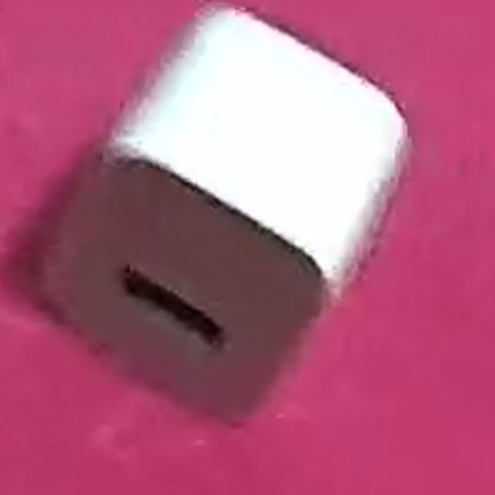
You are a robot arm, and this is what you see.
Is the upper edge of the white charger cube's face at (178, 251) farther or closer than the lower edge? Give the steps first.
Normal (right, down, forward): [-0.31, 0.51, -0.80]
Result: Closer
